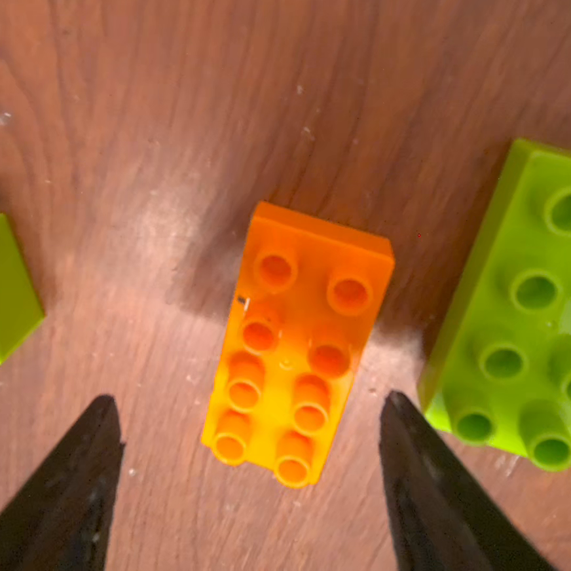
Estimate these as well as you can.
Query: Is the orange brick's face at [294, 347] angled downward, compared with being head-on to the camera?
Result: Yes.
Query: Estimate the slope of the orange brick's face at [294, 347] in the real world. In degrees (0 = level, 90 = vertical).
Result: 3 degrees.
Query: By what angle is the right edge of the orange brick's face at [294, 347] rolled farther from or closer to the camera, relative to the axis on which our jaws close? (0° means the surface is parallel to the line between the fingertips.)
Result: 7 degrees closer.
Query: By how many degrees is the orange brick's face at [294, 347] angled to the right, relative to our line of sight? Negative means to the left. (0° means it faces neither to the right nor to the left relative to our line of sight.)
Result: -4
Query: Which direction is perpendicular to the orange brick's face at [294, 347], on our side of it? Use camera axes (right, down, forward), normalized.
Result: x=-0.07, y=0.48, z=-0.87
